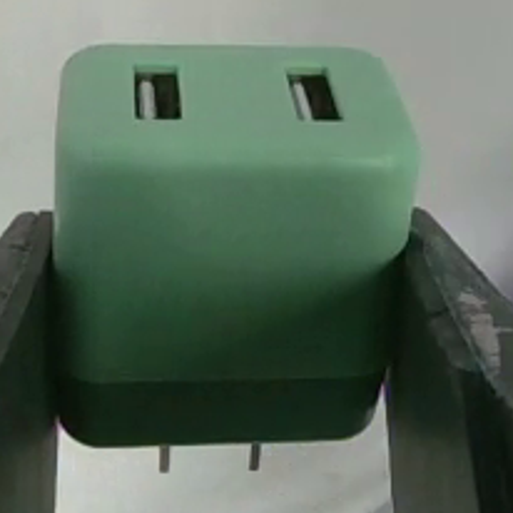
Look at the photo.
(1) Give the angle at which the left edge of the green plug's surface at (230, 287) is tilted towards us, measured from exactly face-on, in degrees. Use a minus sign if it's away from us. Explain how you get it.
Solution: Normal (right, down, forward): (0.10, 0.58, -0.81)
Result: 5
